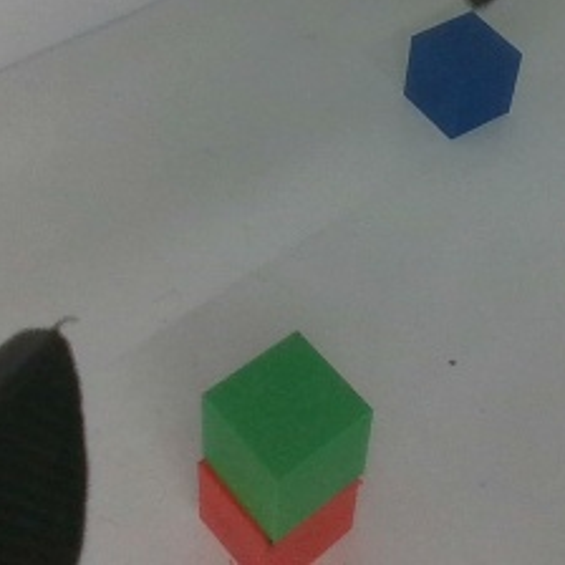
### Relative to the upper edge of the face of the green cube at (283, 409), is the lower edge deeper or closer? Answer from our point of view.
Closer.

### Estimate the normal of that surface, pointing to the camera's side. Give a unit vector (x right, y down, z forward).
(0.03, -0.57, -0.82)

